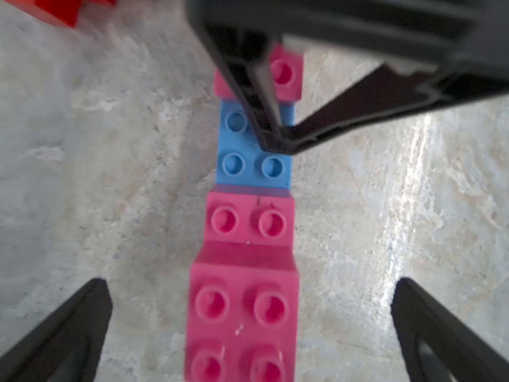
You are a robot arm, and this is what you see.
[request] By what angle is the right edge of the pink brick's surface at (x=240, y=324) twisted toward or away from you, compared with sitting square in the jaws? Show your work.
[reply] Normal (right, down, forward): x=0.02, y=0.13, z=-0.99
Line between the fingertips: x=1.00, y=-0.01, z=0.01
Result: Away by 1°
